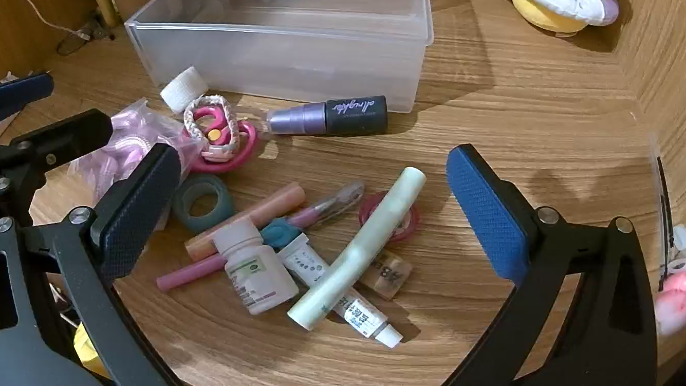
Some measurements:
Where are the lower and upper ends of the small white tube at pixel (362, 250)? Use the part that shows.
(298, 323) and (418, 169)
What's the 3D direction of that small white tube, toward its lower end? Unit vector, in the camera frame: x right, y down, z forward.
[-0.59, 0.74, -0.33]
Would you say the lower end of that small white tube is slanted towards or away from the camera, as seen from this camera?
Towards
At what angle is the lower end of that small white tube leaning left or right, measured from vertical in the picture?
Left by 38°
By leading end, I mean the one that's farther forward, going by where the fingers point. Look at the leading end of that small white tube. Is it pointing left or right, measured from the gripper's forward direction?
Right
